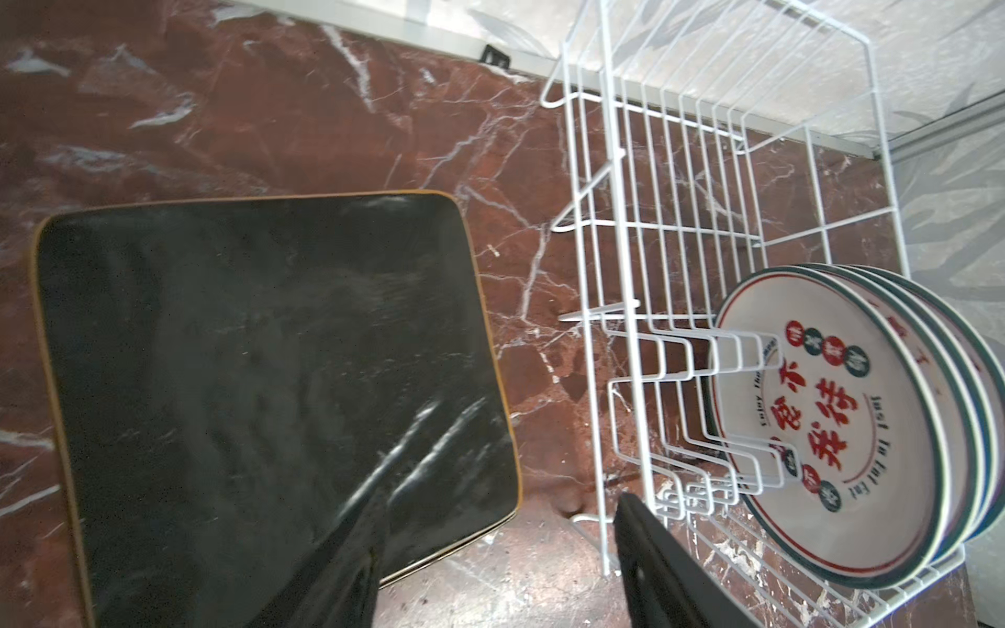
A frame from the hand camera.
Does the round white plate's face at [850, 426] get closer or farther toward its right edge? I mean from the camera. Closer
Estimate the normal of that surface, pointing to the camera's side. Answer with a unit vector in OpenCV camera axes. [-1.00, 0.06, 0.04]
